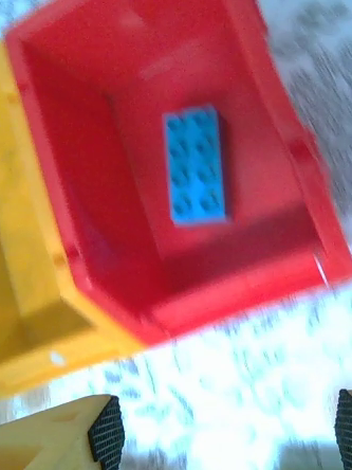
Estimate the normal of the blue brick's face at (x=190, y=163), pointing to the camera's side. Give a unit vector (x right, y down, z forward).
x=-0.35, y=-0.08, z=-0.93
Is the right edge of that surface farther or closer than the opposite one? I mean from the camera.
closer
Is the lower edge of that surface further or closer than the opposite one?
closer
